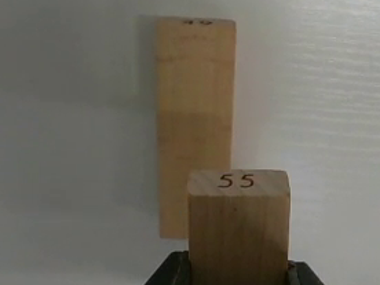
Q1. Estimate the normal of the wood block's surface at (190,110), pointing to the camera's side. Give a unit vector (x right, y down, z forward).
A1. [-0.06, 0.37, -0.93]

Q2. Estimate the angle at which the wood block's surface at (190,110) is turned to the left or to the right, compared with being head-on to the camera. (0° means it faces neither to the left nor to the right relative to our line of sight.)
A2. 3 deg to the left

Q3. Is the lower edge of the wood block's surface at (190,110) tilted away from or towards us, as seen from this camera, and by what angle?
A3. 18 deg away from us

